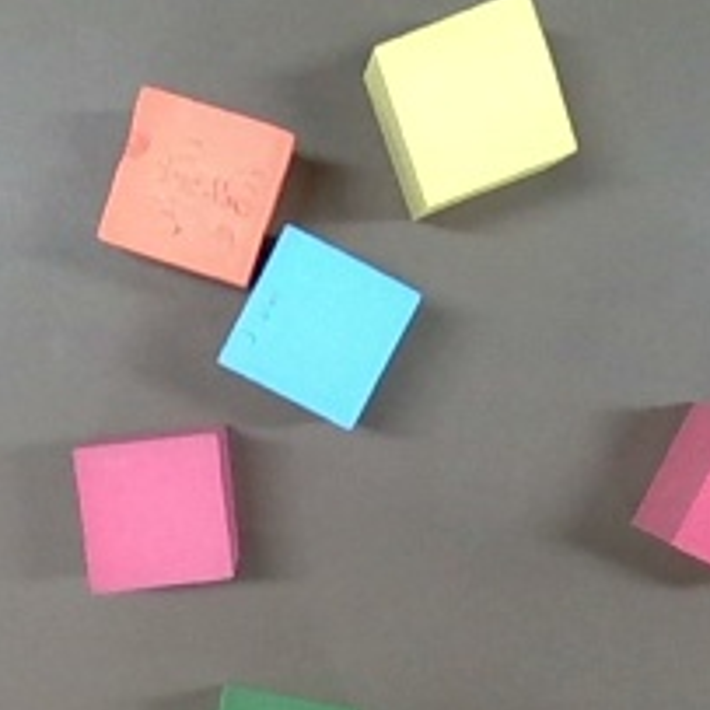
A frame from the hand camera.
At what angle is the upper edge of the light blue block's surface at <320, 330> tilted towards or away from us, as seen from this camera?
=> 1 degree away from us
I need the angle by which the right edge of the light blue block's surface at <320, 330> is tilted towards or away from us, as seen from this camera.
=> 2 degrees away from us
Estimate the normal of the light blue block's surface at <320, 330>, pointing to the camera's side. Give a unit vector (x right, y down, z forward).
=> (0.05, 0.01, -1.00)
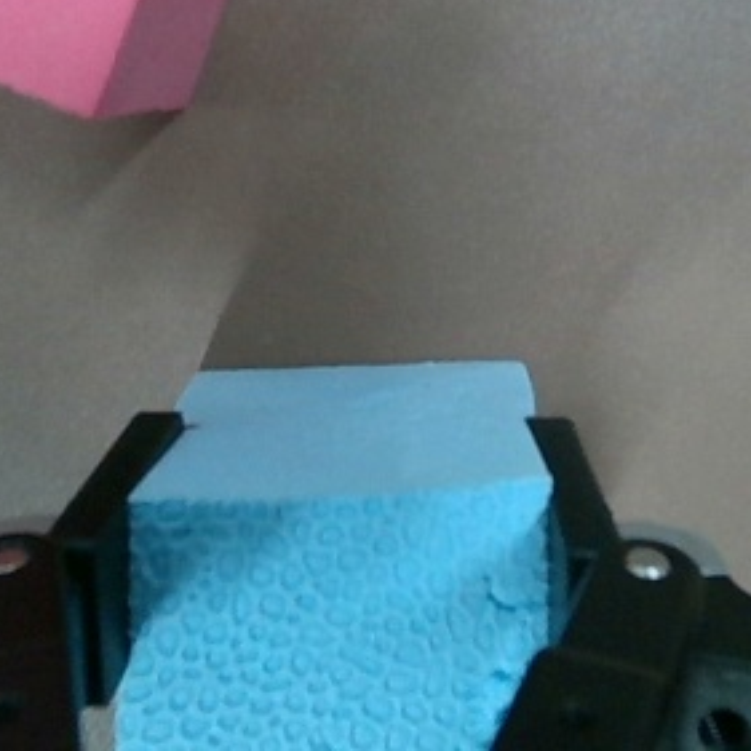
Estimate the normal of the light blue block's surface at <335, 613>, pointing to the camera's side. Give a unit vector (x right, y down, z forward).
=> (0.02, 0.16, -0.99)
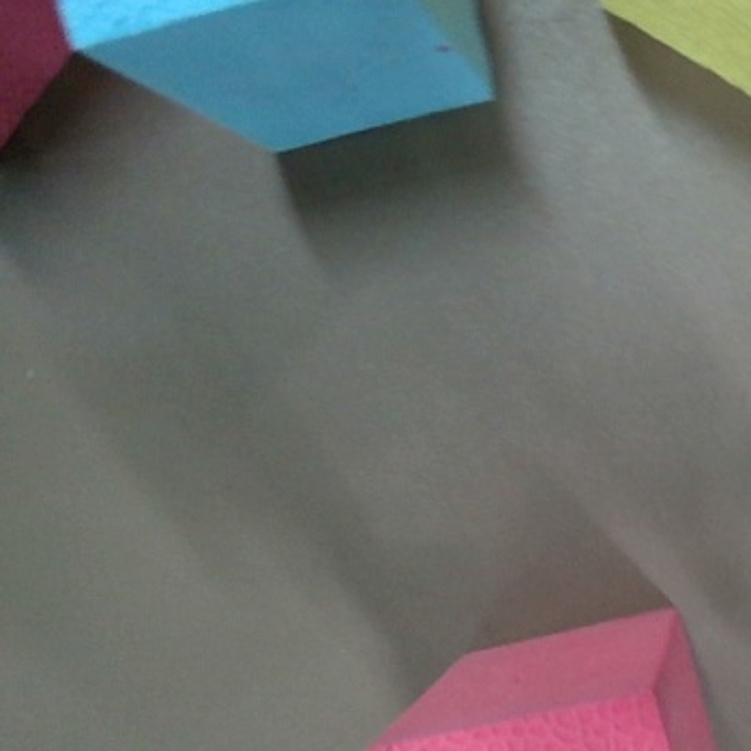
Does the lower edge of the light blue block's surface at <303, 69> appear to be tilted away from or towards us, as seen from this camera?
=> Away from us
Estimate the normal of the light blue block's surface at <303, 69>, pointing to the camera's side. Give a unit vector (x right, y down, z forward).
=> (0.20, 0.97, -0.14)
